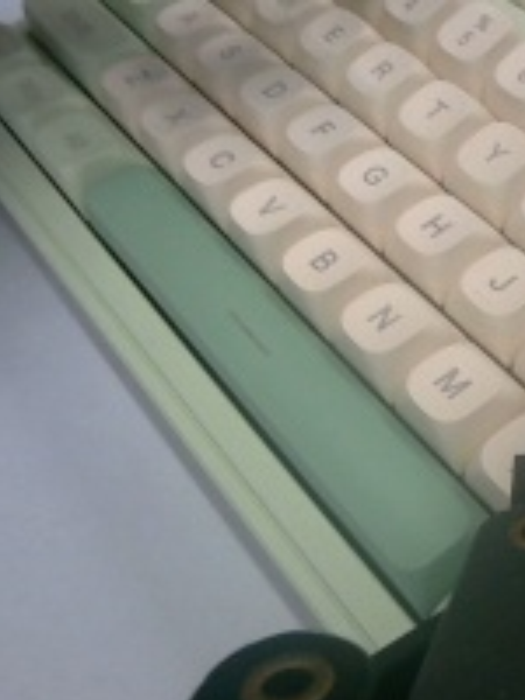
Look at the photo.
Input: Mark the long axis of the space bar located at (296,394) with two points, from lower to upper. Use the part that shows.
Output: (461,582) and (106,176)
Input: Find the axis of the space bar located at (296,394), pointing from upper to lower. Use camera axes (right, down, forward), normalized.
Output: [0.48, 0.58, -0.66]
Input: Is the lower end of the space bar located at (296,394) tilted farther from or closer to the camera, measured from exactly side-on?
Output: Closer to the camera
